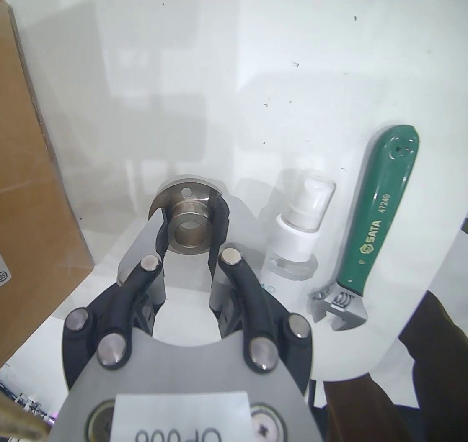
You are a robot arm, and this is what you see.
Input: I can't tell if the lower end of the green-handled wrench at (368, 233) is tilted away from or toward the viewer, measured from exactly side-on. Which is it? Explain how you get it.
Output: Ends: lower (331, 330); upper (401, 125)
Axis, upper to lower (right, down, forward): [-0.01, 0.88, 0.48]
Result: Away.
